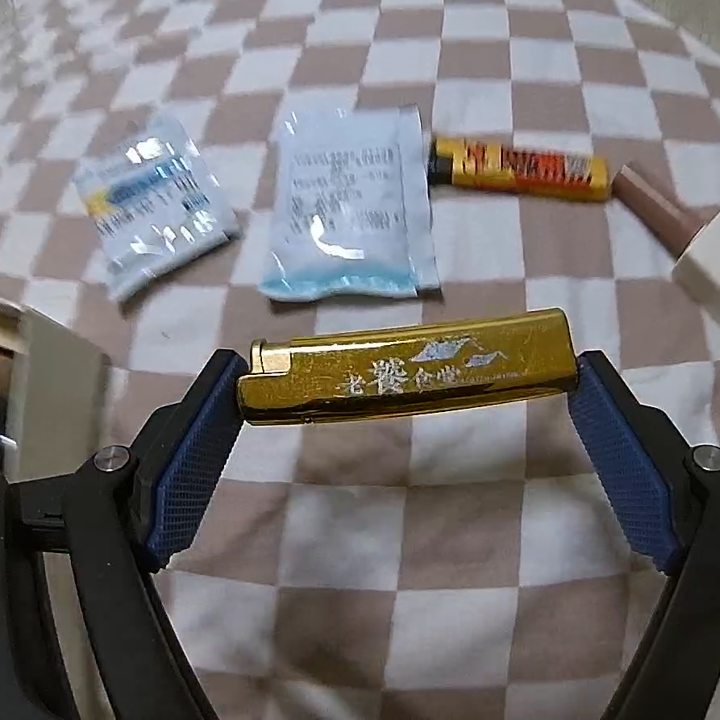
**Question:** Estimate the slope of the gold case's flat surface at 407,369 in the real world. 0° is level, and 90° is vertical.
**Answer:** 9°

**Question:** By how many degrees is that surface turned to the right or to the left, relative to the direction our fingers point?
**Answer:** 0°

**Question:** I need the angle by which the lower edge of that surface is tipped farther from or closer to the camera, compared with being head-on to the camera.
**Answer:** 7° closer to the camera

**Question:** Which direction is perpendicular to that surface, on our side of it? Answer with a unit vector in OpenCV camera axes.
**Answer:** (-0.10, -0.15, -0.98)

